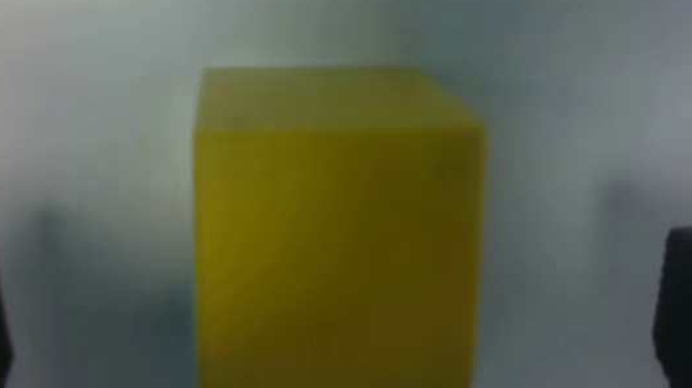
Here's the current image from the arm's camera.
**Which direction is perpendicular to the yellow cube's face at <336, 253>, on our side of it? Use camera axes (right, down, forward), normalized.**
x=0.21, y=0.31, z=-0.93

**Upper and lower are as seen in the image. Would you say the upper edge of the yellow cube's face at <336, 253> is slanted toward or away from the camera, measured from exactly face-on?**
Toward.

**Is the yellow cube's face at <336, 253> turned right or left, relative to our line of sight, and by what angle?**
12° right.

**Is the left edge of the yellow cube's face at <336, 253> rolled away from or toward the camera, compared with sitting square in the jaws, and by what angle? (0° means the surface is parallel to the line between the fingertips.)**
7° toward.

